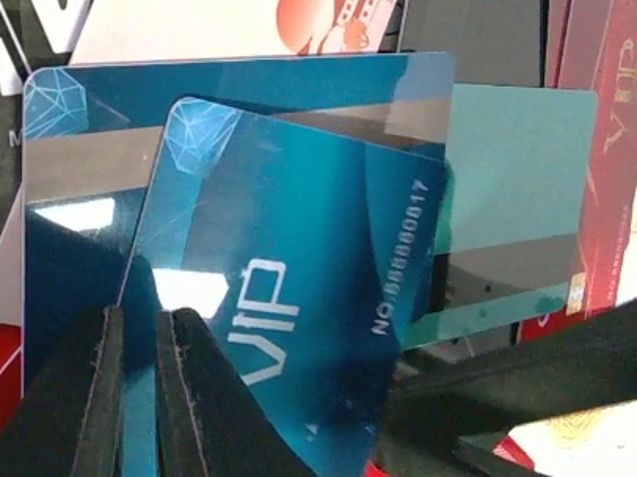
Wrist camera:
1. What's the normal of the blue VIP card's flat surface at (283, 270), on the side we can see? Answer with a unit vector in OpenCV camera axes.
(0.64, 0.26, -0.72)
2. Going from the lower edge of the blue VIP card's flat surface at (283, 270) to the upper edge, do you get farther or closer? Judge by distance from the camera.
closer
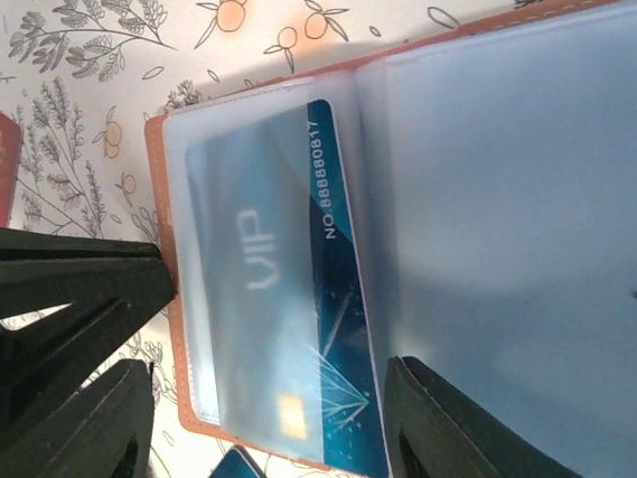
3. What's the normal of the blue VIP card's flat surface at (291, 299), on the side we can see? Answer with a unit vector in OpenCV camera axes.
(-0.57, 0.13, -0.81)
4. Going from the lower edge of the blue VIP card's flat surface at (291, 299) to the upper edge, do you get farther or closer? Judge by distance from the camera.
closer
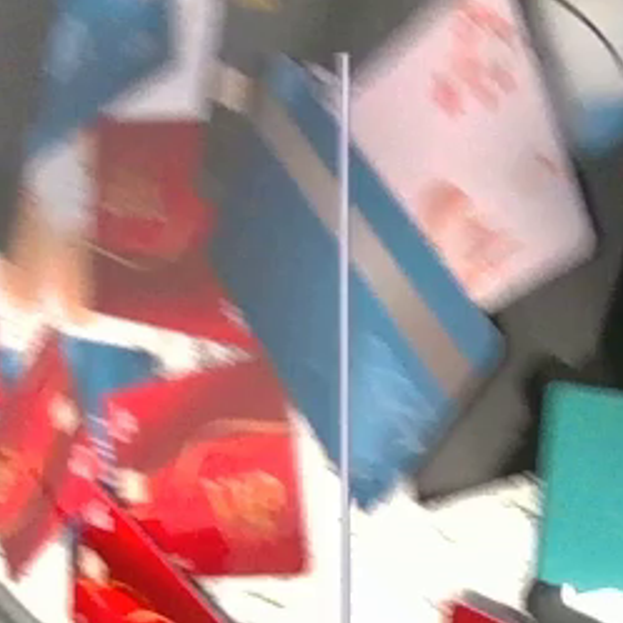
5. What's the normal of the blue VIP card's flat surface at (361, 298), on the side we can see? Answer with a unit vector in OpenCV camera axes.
(-0.78, 0.02, -0.63)
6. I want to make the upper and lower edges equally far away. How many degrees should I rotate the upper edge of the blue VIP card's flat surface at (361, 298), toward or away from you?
turn it 1° away from me
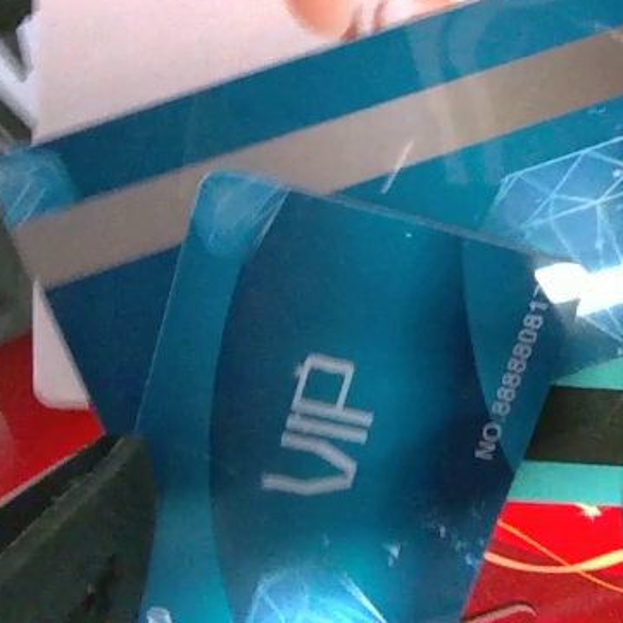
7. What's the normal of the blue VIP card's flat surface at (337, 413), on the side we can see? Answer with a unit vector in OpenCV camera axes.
(0.05, 0.35, -0.94)
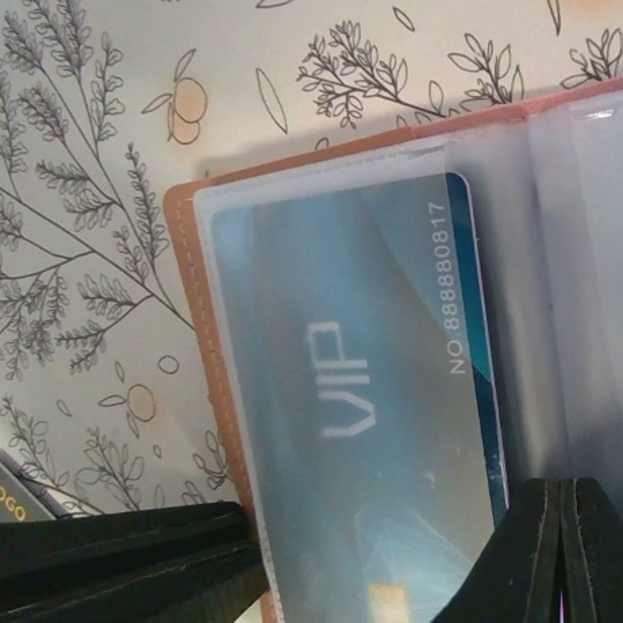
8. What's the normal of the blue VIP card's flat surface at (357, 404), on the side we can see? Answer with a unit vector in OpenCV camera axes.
(-0.70, 0.15, -0.70)
